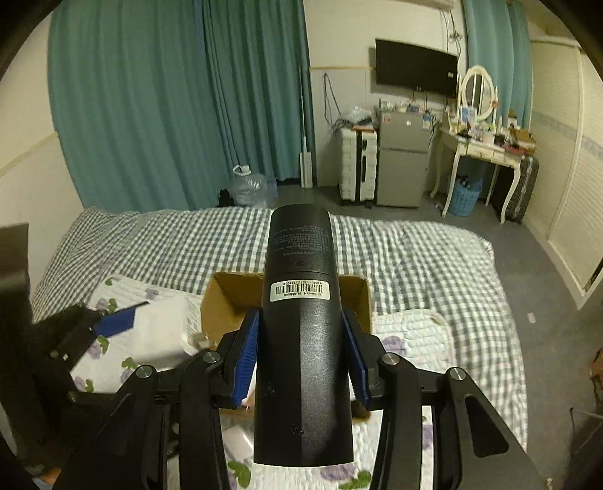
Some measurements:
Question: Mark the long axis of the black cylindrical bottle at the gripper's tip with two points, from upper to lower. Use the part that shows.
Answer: (300, 203) and (303, 467)

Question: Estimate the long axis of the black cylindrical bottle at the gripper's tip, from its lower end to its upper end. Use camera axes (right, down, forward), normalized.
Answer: [-0.01, -0.77, 0.64]

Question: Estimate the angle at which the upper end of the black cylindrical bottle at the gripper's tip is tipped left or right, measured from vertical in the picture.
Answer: 1 deg left

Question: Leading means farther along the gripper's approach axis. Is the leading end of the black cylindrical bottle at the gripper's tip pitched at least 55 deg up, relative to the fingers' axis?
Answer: no

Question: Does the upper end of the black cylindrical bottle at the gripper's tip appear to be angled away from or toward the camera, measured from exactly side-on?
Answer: away

